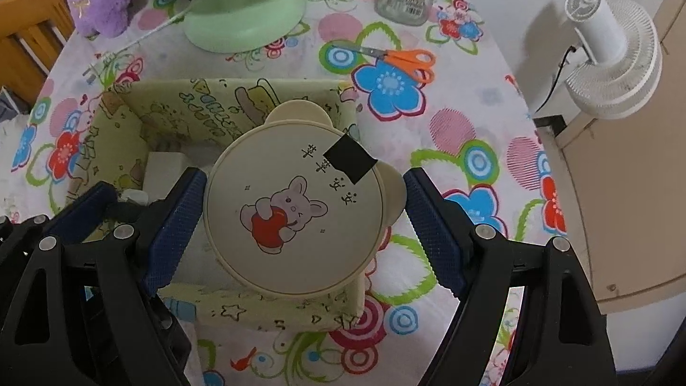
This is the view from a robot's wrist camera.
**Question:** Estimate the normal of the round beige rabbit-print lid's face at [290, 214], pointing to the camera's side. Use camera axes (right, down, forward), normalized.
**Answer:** (0.08, -0.04, -1.00)

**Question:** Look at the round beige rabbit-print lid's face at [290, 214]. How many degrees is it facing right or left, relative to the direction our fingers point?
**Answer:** Left by 4°.

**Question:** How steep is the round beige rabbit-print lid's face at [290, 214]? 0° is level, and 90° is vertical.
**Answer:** 14°.

